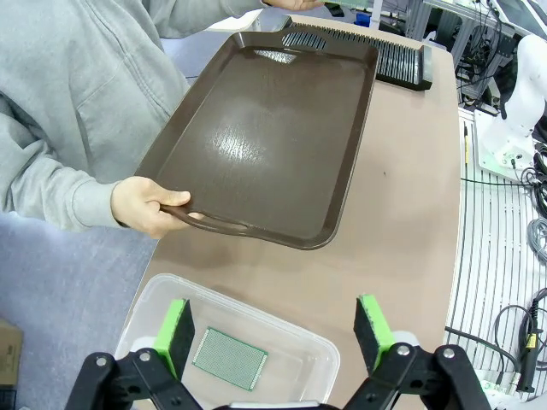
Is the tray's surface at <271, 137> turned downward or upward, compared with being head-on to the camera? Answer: up
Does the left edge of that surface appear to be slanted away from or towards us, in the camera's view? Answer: away
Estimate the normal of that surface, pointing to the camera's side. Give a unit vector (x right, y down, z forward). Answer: x=-0.17, y=-0.42, z=-0.89
